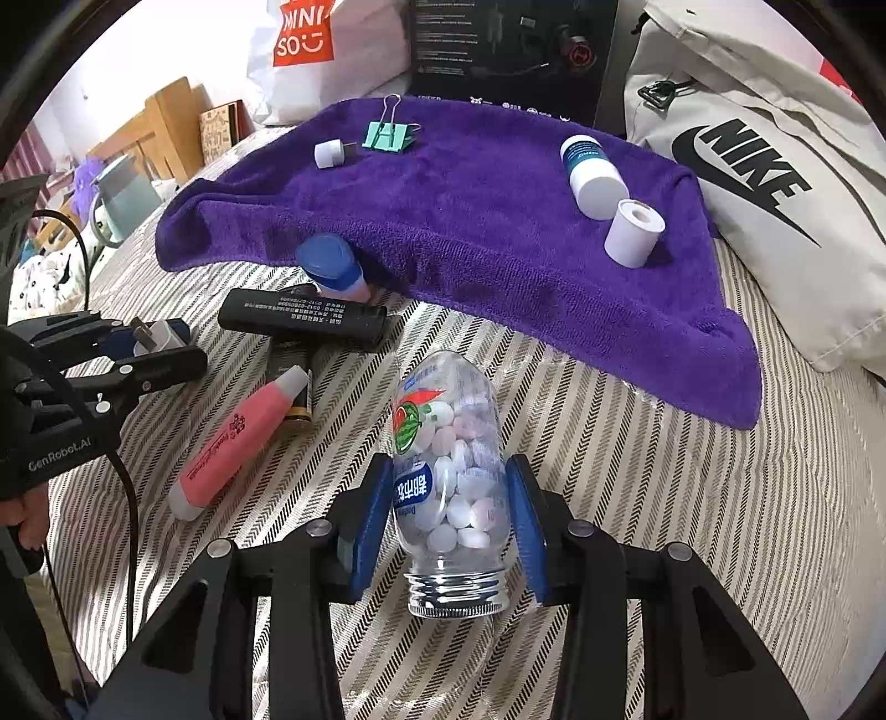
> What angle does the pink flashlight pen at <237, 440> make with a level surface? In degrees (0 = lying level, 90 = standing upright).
8°
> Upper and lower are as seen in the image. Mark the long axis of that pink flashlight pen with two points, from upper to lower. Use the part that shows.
<306, 368> and <174, 515>
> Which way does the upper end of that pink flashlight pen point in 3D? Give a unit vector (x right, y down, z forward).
[0.70, -0.67, 0.23]
